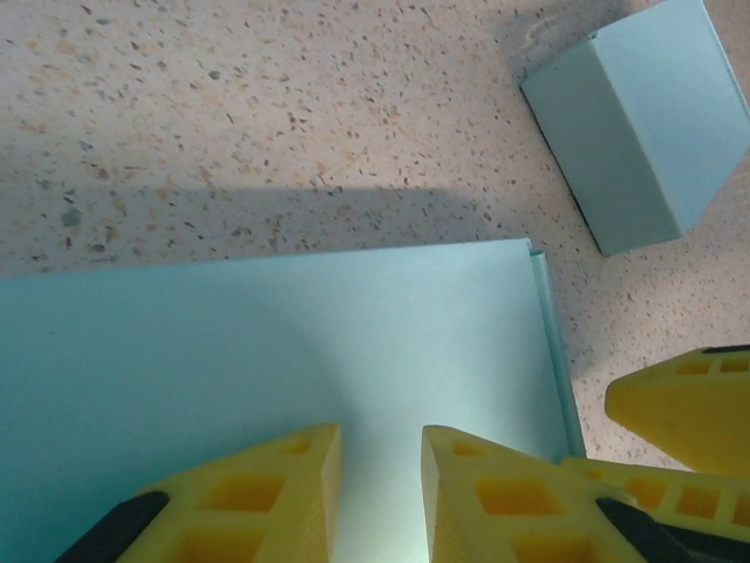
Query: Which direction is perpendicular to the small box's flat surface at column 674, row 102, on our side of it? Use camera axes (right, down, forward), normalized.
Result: [0.52, -0.17, -0.83]
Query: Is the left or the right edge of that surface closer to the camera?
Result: the left edge
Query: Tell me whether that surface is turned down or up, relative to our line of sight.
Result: up
